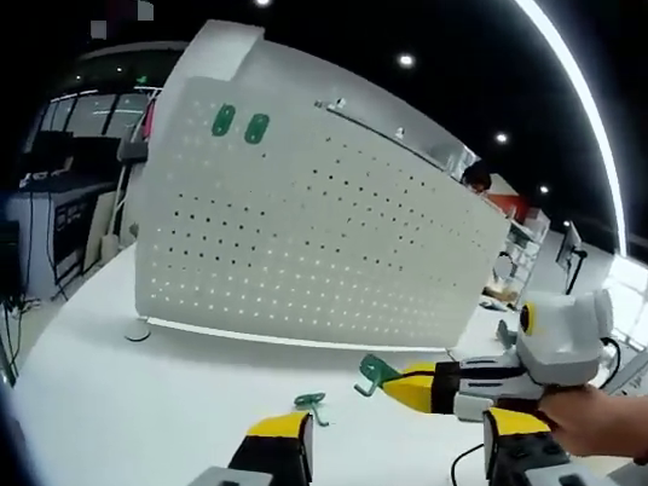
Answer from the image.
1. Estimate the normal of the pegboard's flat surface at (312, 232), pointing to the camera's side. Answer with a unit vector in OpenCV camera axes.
[0.26, 0.25, -0.93]
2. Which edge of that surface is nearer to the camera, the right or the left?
left
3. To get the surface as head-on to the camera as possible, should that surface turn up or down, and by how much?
turn it up by 12°
